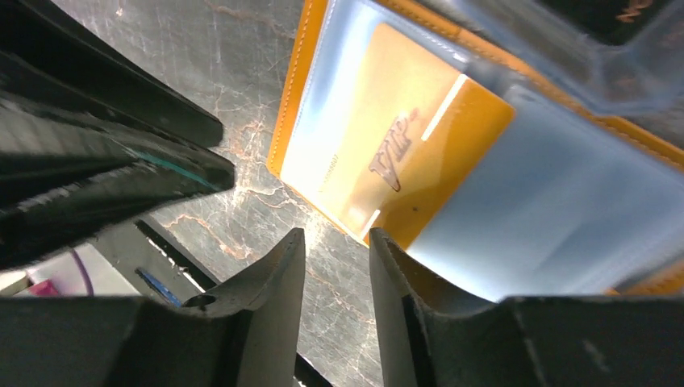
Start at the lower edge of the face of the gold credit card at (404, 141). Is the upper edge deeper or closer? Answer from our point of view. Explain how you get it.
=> Normal (right, down, forward): (-0.58, 0.40, -0.71)
Result: Closer.
